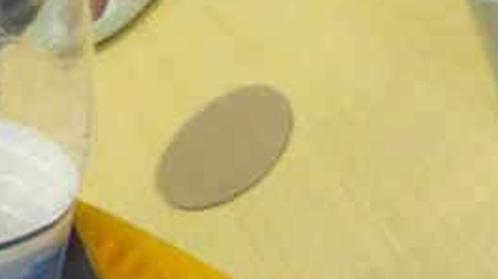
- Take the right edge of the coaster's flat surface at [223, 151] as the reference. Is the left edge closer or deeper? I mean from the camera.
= deeper
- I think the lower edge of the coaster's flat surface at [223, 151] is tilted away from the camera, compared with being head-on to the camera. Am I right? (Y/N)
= N
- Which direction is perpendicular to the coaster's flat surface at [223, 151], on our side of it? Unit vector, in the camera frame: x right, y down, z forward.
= (-0.47, -0.58, -0.66)
